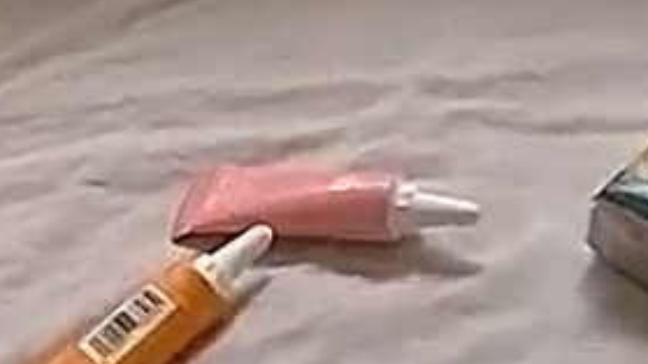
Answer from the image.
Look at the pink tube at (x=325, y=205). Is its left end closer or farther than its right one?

farther

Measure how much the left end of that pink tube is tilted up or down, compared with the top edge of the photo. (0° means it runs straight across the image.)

up by 3°

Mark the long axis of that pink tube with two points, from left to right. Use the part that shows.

(x=174, y=198) and (x=477, y=215)

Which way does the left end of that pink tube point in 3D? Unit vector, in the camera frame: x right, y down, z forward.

[-0.92, -0.05, 0.40]

